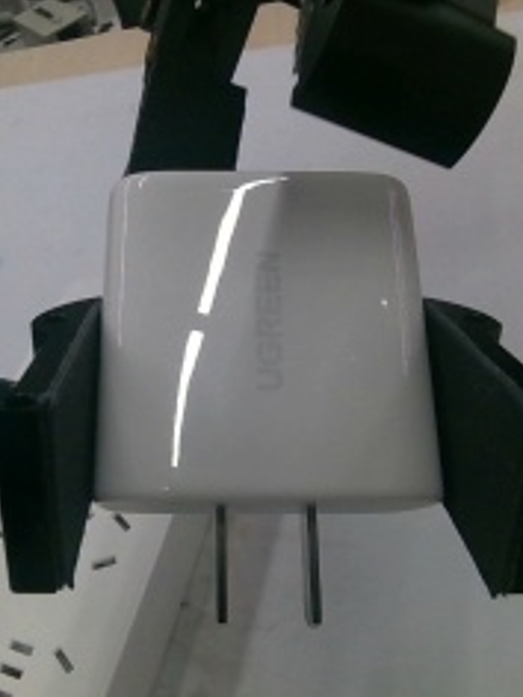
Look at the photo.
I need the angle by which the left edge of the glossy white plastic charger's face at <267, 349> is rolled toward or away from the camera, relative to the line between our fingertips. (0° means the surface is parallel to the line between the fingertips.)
0°
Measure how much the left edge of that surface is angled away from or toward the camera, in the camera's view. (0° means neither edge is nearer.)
Toward the camera by 5°
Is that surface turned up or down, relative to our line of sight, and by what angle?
Up by 18°
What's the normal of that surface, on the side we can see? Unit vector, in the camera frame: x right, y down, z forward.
(0.08, -0.31, -0.95)
